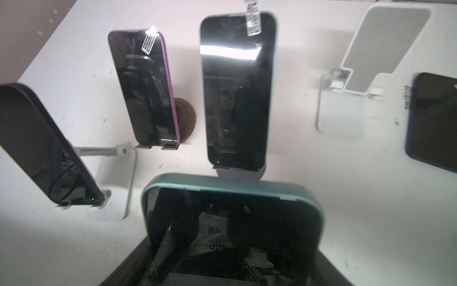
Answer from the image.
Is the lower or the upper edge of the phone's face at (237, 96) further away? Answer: Lower
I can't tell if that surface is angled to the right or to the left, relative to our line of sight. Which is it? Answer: Left
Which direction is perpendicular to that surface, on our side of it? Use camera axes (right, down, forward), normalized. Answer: (-0.20, 0.41, -0.89)
